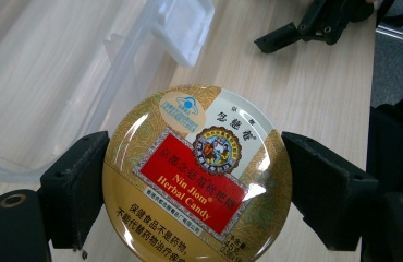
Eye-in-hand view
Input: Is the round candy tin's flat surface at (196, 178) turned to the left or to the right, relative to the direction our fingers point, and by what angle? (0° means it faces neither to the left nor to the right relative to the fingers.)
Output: 0°
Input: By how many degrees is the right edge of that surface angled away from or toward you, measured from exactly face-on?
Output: 6° away
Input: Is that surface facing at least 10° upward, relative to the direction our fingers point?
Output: yep
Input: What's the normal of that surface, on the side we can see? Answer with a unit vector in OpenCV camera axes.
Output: (0.12, -0.13, -0.98)
